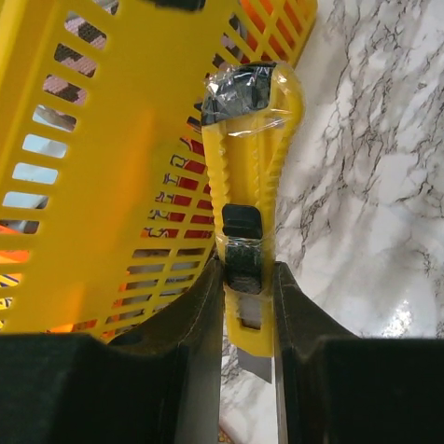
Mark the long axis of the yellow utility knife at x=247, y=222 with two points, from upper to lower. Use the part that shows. x=245, y=61 and x=250, y=382
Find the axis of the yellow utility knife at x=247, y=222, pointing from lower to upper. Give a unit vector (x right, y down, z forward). (-0.05, -0.83, -0.55)
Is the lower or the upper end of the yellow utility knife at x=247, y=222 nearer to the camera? the upper end
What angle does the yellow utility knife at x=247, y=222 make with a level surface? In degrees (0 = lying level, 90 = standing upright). 34 deg
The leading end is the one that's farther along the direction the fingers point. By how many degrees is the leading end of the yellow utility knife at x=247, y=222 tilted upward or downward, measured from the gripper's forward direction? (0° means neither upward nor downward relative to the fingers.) upward by 74 deg
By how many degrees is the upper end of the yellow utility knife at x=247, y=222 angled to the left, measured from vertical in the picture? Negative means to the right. 1
